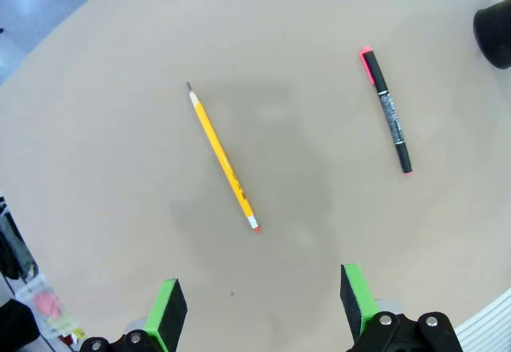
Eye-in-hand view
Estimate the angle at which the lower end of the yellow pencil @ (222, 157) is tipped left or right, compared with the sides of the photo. Right by 26°
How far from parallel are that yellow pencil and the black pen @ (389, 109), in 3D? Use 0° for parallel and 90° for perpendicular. 3°
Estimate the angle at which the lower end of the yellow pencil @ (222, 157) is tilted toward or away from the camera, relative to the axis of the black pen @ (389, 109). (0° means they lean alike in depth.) Toward the camera by 1°
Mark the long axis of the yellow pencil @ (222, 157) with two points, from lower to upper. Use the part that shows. (258, 231) and (186, 82)
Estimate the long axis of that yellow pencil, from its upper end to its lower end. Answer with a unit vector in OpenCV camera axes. x=0.42, y=0.90, z=0.11
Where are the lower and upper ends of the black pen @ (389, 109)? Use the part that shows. (409, 174) and (364, 47)
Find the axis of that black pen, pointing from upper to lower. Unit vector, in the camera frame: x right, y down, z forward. x=0.38, y=0.92, z=0.12
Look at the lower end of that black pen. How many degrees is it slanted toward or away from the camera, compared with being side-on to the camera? Away from the camera by 4°
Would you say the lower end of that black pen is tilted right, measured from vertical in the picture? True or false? True
